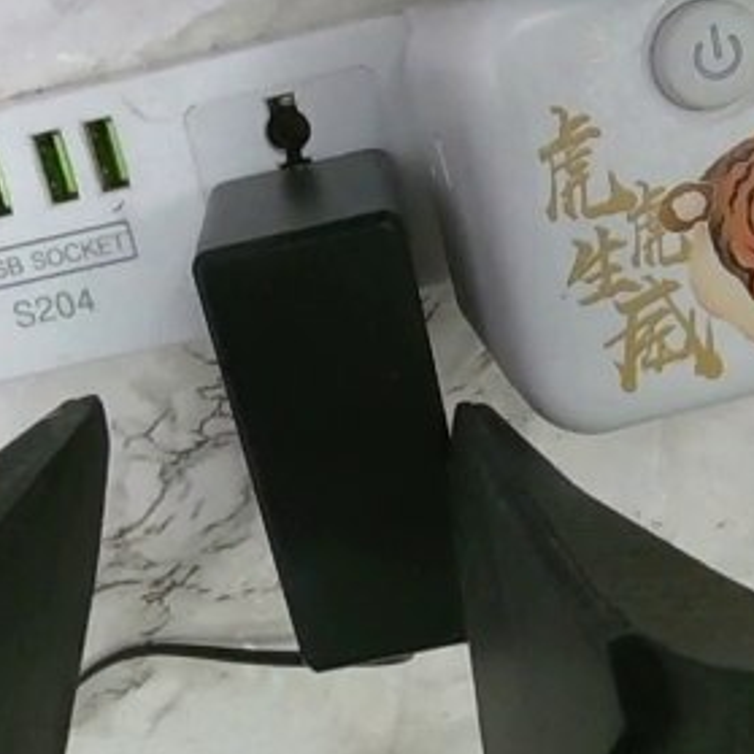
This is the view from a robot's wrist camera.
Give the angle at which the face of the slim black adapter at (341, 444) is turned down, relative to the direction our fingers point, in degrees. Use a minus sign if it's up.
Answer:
-34
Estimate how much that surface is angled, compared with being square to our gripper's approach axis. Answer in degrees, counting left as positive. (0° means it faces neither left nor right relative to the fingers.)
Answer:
3
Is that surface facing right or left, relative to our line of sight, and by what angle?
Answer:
left by 2 deg
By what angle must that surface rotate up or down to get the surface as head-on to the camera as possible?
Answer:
turn it up by 25 deg
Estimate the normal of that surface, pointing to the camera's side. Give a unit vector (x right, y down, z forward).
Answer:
[0.00, 0.36, -0.93]
